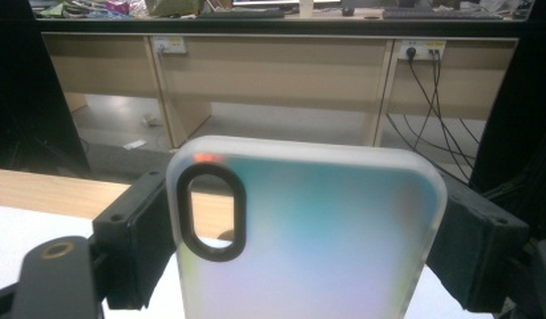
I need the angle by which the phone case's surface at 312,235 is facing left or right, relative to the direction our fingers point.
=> 4° left
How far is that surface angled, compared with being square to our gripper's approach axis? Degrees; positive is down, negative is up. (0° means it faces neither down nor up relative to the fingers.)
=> 5
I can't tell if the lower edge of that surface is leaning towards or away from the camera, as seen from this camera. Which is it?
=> away from the camera
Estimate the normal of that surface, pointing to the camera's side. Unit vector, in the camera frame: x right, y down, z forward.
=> [-0.04, 0.38, -0.92]
